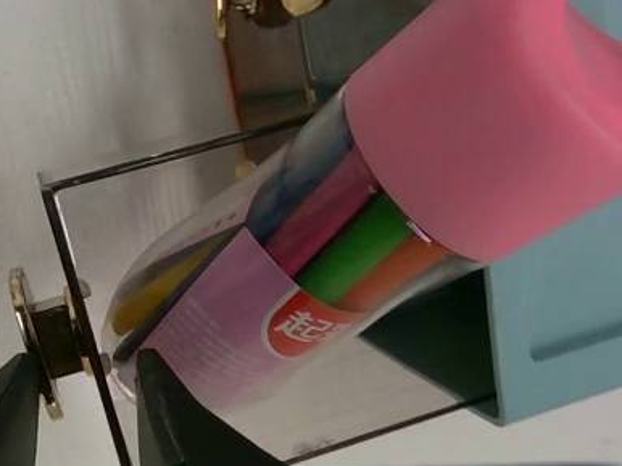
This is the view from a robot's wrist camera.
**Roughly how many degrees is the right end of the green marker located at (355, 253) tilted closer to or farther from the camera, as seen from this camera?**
Closer to the camera by 33 degrees

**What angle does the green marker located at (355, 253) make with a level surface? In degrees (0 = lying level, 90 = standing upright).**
39 degrees

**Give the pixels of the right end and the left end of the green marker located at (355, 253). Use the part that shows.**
(401, 207) and (311, 296)

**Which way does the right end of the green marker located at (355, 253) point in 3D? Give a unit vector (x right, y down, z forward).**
[0.54, -0.63, -0.55]

